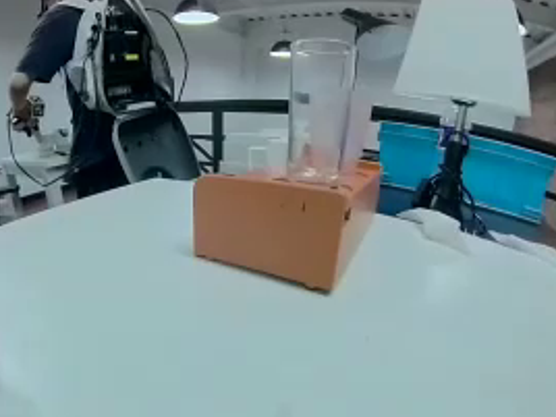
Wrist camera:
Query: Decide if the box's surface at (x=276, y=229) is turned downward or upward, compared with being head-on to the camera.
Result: down
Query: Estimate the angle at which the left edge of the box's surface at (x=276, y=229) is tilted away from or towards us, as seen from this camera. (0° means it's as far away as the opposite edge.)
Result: 25 degrees away
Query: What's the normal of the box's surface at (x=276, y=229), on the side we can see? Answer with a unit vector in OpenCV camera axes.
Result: (-0.40, 0.19, -0.89)
